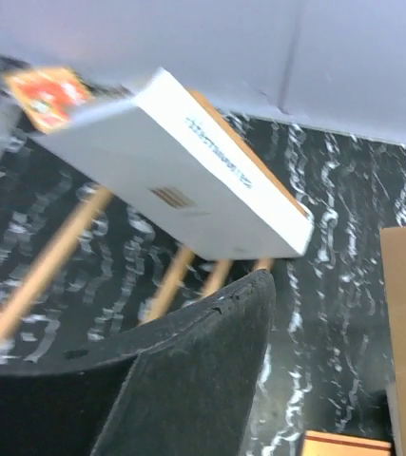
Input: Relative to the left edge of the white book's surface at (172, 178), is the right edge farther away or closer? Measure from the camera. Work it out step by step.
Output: Normal (right, down, forward): x=-0.39, y=0.83, z=-0.41
Result: Closer
